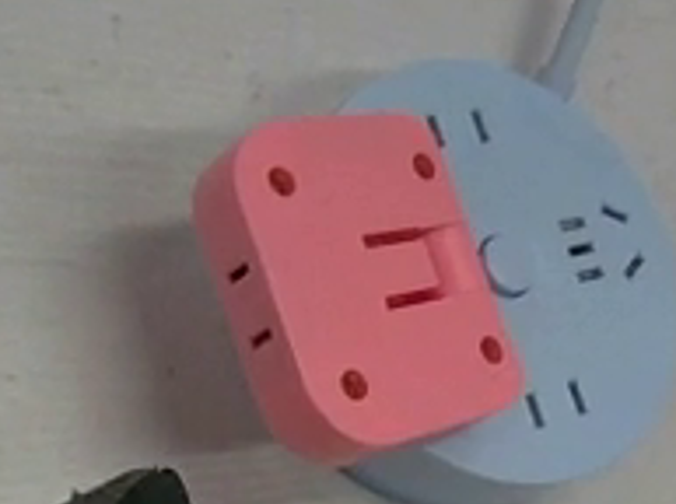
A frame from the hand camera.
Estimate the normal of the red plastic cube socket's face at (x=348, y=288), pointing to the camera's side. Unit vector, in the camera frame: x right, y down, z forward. (0.55, -0.36, -0.75)
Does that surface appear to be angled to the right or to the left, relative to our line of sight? right
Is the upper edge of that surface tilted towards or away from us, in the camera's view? away
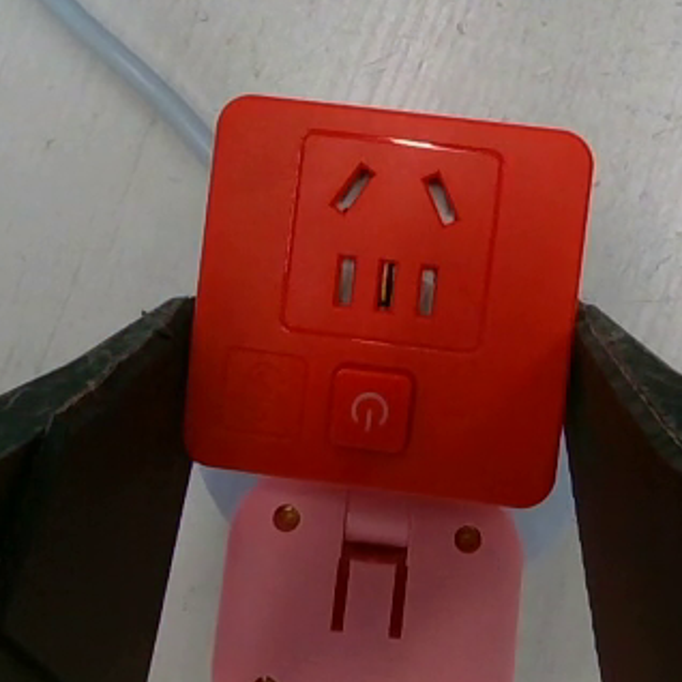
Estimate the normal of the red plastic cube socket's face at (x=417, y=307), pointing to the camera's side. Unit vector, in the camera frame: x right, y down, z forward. (-0.11, 0.11, -0.99)
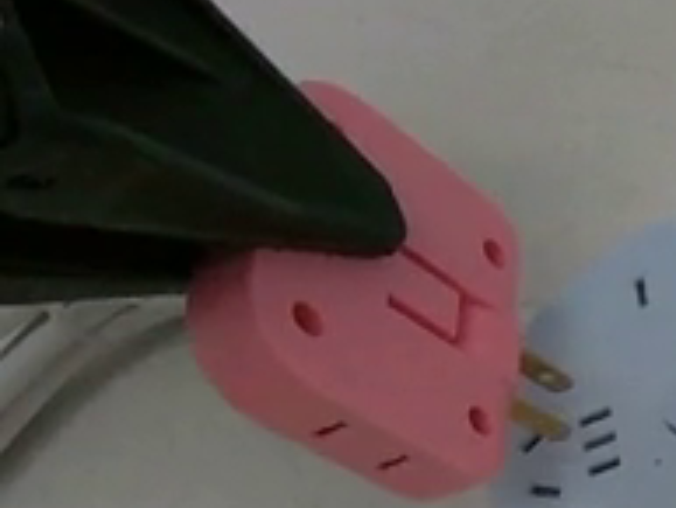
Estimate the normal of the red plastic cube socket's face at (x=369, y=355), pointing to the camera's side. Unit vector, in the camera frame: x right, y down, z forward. (0.65, -0.37, -0.66)
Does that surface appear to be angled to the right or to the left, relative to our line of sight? right
